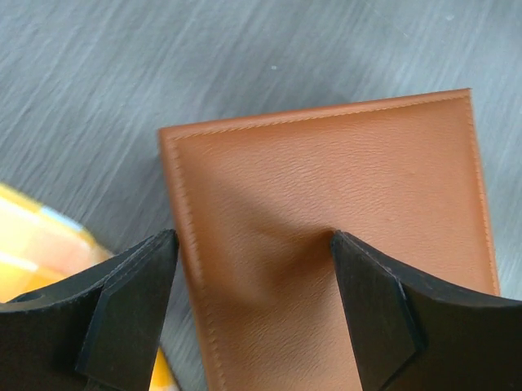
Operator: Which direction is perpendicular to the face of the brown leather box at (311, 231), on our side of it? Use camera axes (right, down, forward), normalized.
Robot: x=0.24, y=0.02, z=-0.97
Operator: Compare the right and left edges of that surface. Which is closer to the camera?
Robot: The left edge
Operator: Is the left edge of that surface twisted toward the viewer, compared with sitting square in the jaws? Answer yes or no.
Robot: Yes
